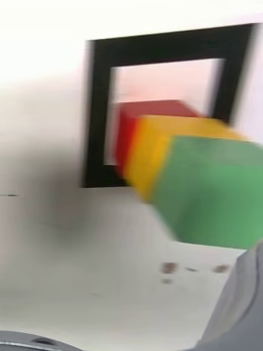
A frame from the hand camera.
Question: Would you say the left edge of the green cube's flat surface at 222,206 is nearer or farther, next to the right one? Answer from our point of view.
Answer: Nearer.

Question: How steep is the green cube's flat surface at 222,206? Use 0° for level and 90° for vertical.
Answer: 8 degrees.

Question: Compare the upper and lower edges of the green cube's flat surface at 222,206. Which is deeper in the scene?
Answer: Lower.

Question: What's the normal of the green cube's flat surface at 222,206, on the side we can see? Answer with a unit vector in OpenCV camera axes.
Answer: [0.16, 0.31, -0.94]

